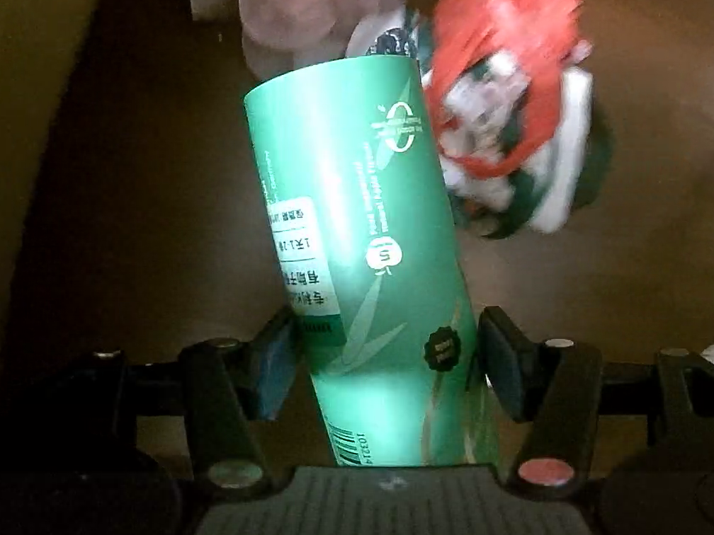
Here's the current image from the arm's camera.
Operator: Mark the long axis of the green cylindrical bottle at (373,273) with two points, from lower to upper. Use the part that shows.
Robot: (420,481) and (330,62)
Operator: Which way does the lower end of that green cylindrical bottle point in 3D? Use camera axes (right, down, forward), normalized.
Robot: x=0.21, y=0.97, z=0.14
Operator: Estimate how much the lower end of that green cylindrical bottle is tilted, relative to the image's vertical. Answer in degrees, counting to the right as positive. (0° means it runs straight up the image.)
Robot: 12
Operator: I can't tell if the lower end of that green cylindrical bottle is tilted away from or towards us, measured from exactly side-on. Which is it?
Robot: away from us
